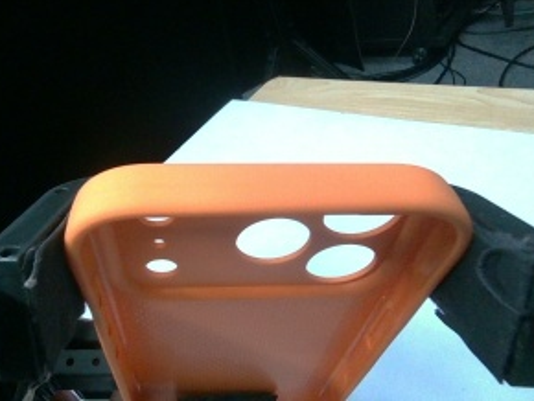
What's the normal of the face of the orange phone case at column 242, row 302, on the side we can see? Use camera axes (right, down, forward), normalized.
[0.11, 0.69, -0.72]
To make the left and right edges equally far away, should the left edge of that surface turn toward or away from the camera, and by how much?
turn it away from the camera by 6°
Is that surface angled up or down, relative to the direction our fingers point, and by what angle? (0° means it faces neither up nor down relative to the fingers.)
down by 23°
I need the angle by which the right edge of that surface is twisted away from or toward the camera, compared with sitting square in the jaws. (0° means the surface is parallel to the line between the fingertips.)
away by 1°
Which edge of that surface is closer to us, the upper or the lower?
upper
